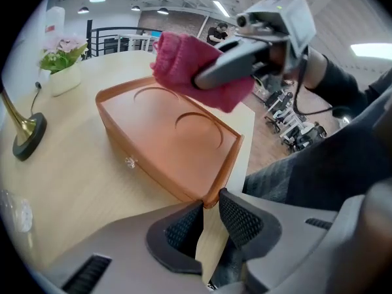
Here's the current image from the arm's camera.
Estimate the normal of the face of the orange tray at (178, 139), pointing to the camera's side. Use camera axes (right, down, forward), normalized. (0.30, -0.52, -0.80)
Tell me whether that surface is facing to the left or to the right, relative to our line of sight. To the right
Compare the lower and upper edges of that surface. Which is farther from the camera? The upper edge
